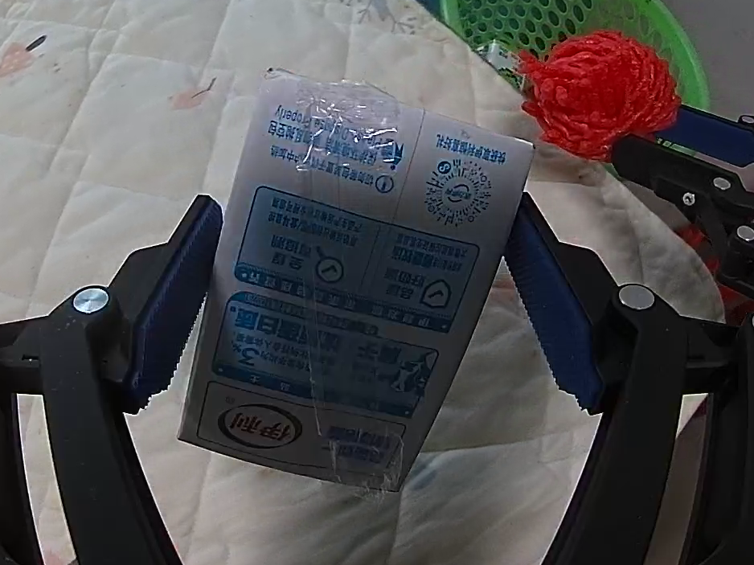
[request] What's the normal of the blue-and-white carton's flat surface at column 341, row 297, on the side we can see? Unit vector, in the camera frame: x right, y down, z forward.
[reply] x=0.07, y=0.38, z=-0.92
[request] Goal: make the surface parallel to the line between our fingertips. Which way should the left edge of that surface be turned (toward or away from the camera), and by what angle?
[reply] Turn it away from the camera by 1°.
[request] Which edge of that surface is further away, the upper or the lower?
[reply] Lower.
